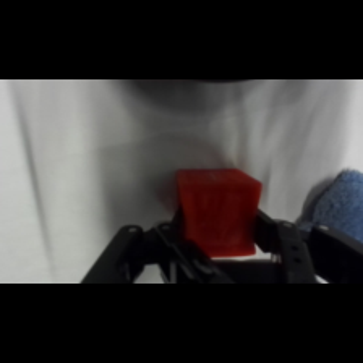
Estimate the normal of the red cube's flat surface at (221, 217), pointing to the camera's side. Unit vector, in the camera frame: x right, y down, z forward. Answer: x=0.05, y=0.18, z=-0.98
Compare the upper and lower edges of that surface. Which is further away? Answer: the lower edge
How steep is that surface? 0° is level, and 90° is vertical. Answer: 3 deg
